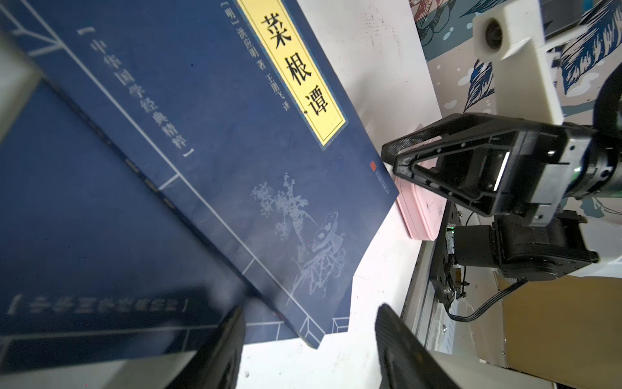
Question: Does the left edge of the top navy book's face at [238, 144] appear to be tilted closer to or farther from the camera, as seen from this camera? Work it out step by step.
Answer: Normal (right, down, forward): x=0.65, y=-0.08, z=-0.75
Result: closer

